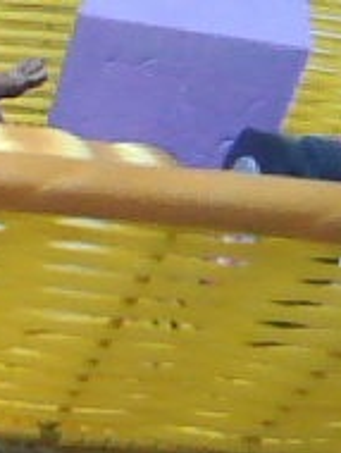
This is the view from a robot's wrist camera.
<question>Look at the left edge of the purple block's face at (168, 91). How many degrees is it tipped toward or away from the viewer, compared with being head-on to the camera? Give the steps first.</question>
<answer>Normal (right, down, forward): x=-0.03, y=0.23, z=-0.97
Result: Away by 2 degrees</answer>
